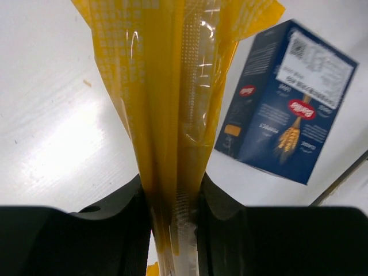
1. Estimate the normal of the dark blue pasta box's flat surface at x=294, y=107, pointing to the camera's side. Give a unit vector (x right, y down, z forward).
x=0.29, y=0.17, z=-0.94
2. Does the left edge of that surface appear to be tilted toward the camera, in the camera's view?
yes
